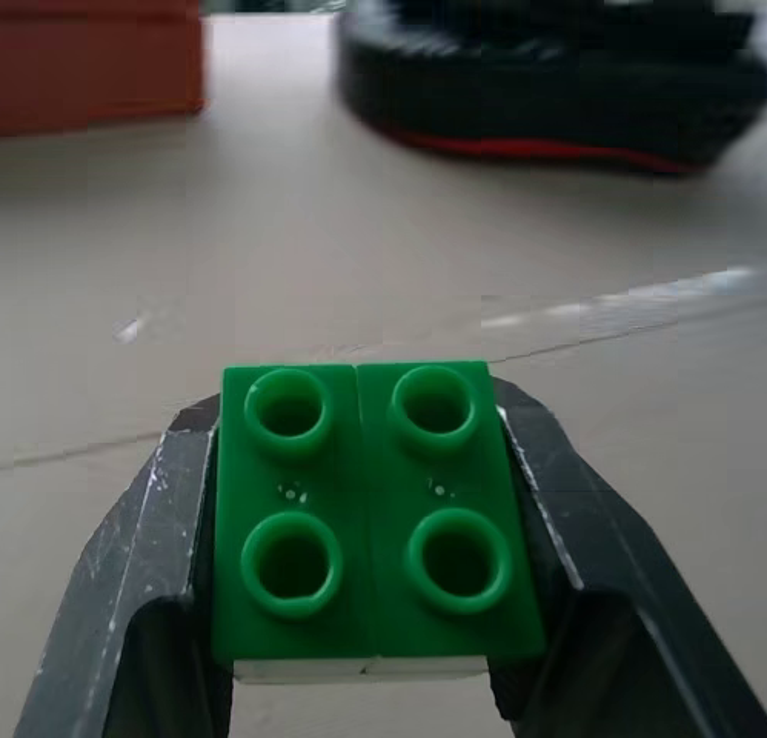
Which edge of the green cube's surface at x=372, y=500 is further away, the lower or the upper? the upper edge
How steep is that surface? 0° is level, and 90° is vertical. 19 degrees
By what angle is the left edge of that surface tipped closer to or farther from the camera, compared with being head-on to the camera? 6 degrees closer to the camera
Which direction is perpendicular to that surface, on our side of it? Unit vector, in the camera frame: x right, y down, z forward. (0.12, -0.47, -0.87)
